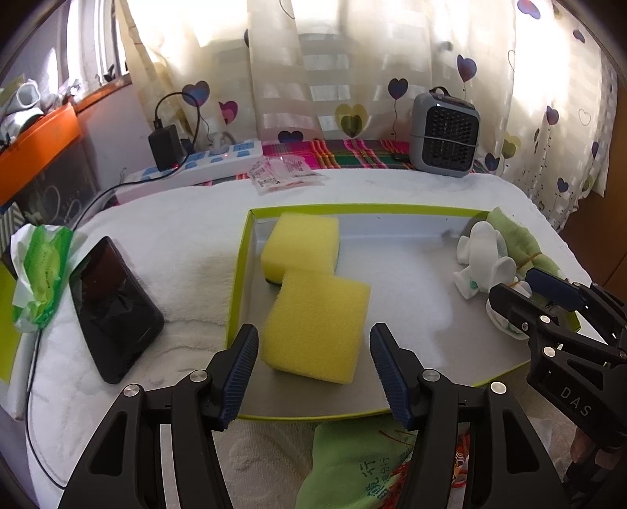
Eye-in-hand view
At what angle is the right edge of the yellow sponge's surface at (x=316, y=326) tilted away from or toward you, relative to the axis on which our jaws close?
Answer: 1° toward me
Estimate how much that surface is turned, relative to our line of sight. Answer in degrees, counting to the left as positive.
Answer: -1
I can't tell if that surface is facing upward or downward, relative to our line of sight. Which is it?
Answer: Upward
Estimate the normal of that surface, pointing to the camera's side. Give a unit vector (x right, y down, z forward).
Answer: (0.01, -0.69, -0.73)
